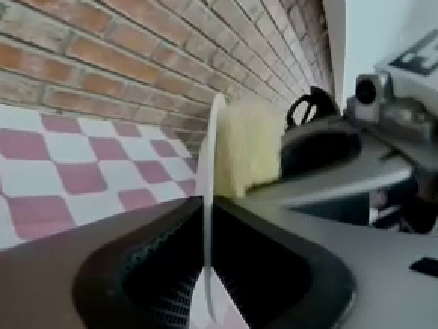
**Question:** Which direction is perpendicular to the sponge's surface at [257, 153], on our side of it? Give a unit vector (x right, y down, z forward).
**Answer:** [0.59, 0.31, -0.75]

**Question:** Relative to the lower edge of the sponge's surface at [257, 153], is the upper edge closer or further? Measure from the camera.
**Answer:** closer

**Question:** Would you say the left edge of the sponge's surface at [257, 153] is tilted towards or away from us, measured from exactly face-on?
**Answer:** towards us

